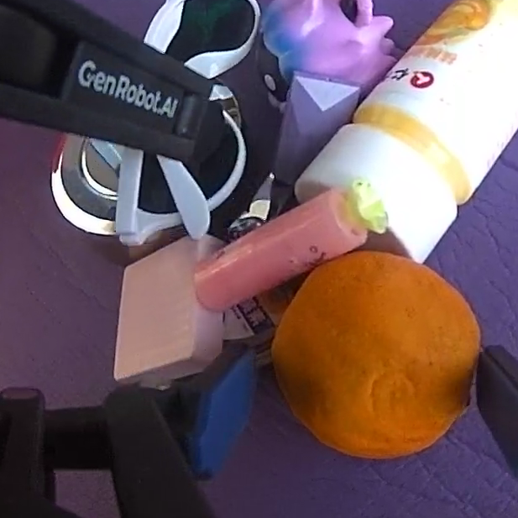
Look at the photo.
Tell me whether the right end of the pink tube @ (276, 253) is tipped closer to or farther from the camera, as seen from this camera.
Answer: Closer
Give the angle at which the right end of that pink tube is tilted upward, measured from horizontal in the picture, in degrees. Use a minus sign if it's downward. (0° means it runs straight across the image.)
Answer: 27
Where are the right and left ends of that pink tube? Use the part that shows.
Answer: (357, 211) and (195, 295)
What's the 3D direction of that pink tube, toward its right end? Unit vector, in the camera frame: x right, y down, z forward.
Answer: (0.80, -0.41, -0.44)
